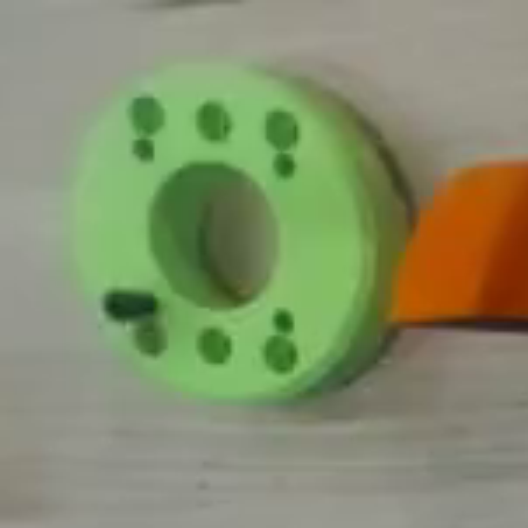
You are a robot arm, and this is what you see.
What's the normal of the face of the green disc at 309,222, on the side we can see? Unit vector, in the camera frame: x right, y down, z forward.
x=-0.58, y=-0.04, z=-0.81
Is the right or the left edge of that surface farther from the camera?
left
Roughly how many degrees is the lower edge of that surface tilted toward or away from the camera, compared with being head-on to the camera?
5 degrees toward
